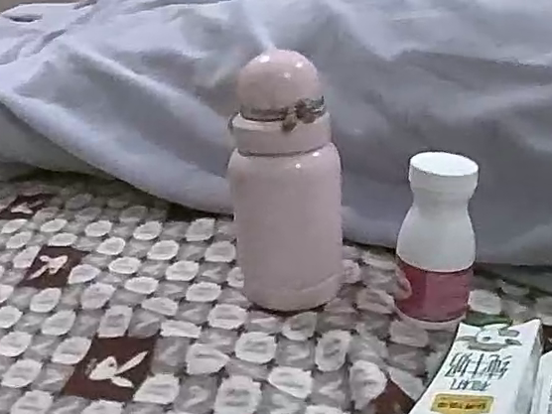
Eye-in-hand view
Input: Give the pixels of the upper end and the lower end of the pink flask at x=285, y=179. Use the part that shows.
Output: x=282, y=47 and x=289, y=312
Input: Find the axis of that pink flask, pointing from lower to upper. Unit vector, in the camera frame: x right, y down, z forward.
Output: x=-0.04, y=-0.95, z=-0.32
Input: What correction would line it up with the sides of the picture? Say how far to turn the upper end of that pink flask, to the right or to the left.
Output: Turn it 1° to the right.
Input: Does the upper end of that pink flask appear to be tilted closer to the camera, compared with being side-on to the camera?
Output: Yes.
